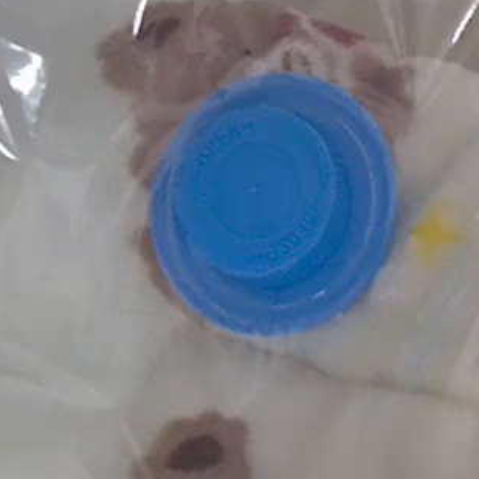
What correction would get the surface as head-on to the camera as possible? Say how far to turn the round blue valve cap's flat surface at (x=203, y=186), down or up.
Turn it 16° down
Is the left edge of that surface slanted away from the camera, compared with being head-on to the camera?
Yes
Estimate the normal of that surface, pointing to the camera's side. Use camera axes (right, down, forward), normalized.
x=-0.20, y=-0.22, z=-0.96
